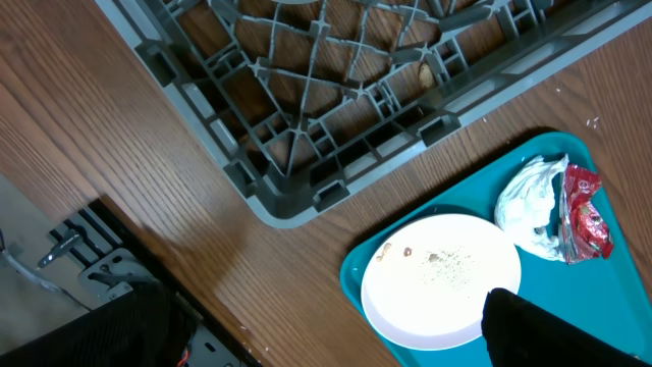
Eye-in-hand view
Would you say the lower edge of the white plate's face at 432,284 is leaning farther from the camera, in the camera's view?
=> Yes
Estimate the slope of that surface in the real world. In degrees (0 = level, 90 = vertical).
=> 2°
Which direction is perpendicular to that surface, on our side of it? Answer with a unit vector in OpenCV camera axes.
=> x=0.03, y=0.30, z=-0.95
